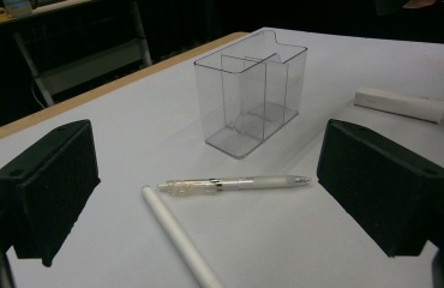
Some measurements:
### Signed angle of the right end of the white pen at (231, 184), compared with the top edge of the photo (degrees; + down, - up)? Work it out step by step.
Ends: right (310, 179); left (157, 189)
Result: -4

